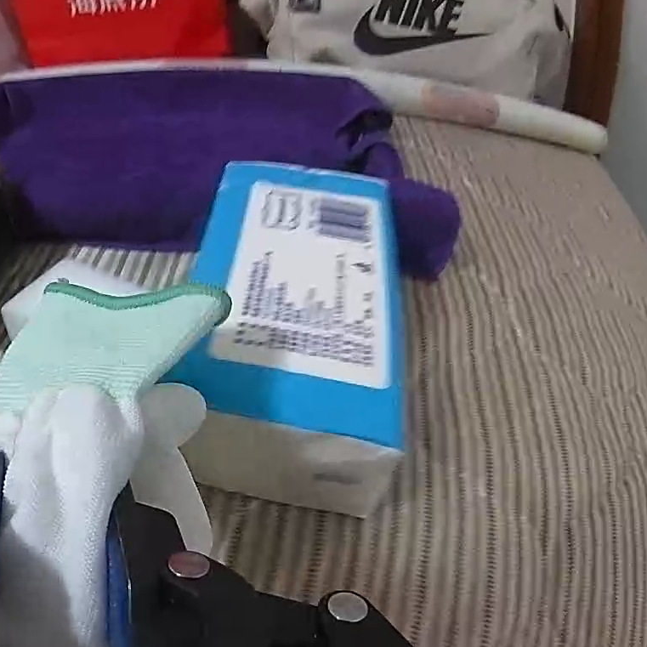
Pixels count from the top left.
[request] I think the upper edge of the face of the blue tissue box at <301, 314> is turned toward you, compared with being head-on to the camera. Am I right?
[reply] no
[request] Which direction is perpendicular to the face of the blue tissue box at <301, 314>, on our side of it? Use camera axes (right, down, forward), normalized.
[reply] x=0.14, y=-0.68, z=-0.72
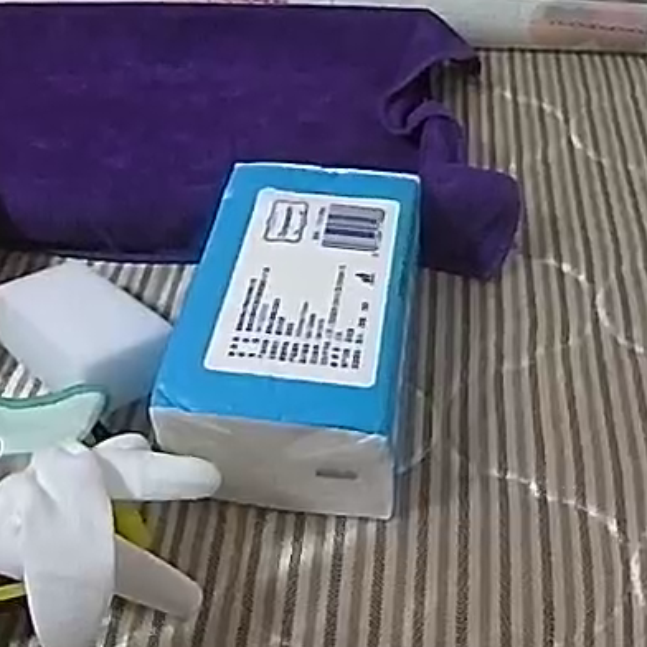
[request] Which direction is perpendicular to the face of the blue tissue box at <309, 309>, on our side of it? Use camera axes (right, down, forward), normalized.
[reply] x=0.00, y=-0.71, z=-0.71
